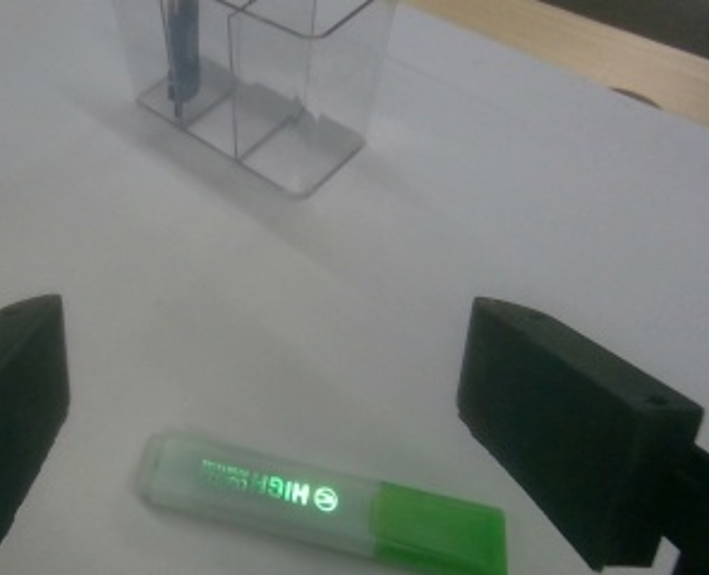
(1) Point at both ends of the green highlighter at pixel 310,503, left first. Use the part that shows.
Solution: 142,463 and 507,549
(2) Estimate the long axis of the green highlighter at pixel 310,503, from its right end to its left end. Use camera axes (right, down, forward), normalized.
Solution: (-0.98, -0.17, -0.07)
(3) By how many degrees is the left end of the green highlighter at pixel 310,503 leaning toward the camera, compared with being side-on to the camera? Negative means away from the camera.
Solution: 4
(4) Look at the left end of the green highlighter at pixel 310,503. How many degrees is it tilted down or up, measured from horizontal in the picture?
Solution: 13° up
